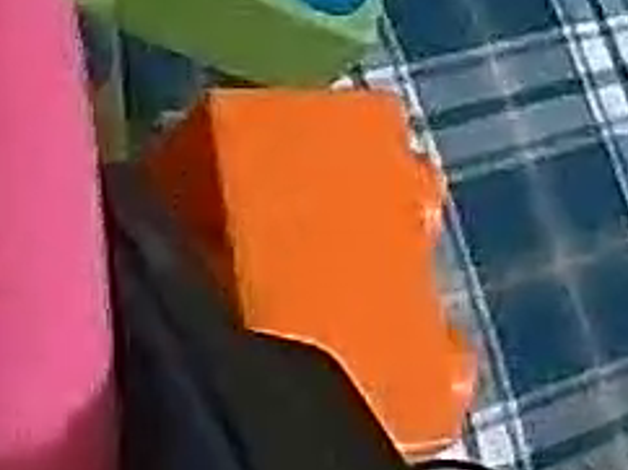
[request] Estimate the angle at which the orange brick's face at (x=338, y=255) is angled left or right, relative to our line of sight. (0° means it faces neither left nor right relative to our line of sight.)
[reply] 34 degrees right
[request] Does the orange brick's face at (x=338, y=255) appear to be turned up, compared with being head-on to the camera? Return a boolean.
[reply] True
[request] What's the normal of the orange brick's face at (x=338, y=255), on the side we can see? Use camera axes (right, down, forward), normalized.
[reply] x=0.52, y=-0.33, z=-0.79
